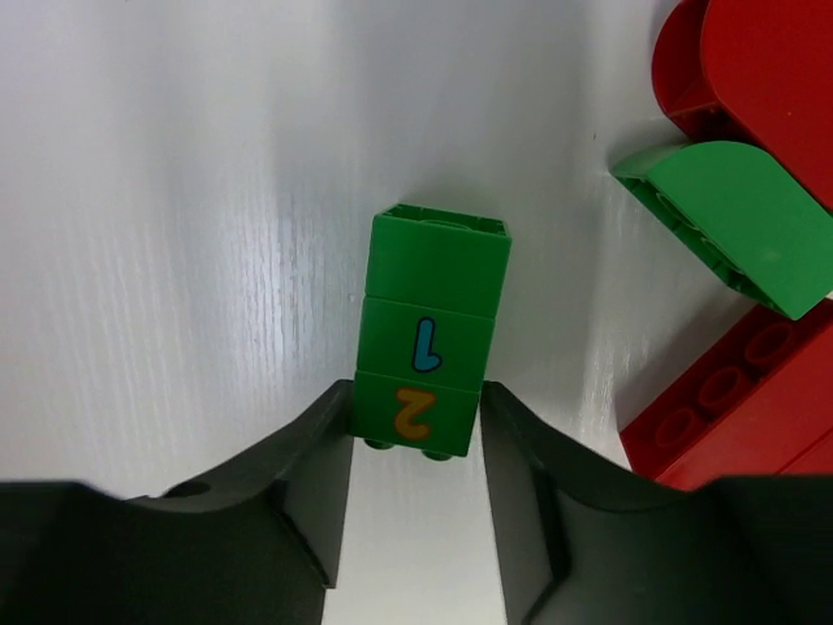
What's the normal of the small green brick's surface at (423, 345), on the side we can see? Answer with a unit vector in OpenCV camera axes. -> x=-0.07, y=0.32, z=-0.94
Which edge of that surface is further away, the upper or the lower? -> The lower edge
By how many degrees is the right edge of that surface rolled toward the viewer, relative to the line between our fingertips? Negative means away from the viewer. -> 4
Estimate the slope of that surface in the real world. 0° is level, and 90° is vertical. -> 3°
